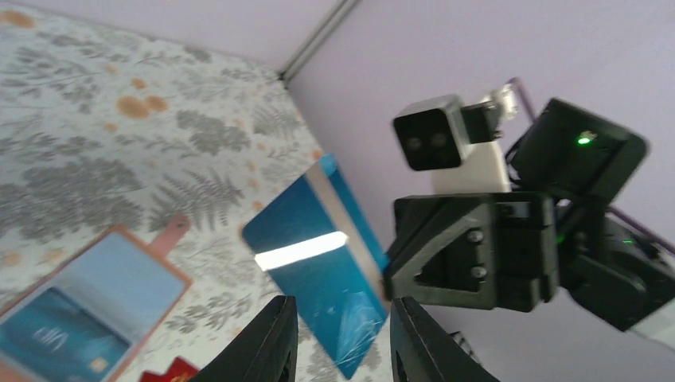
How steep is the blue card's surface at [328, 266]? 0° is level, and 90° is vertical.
31 deg
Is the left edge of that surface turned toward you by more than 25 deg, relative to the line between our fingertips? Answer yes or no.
yes
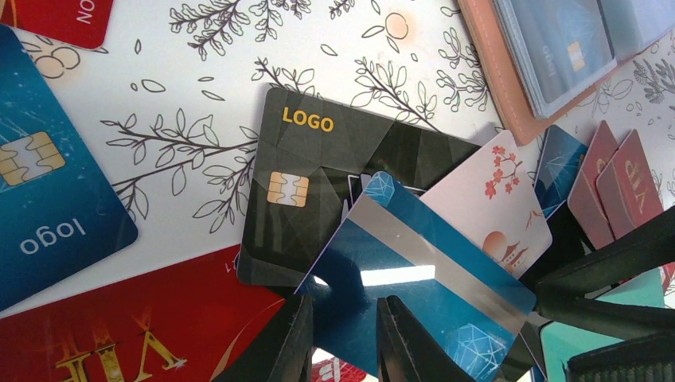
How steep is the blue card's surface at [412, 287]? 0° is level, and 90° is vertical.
7 deg
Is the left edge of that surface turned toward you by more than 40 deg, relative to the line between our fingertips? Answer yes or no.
no
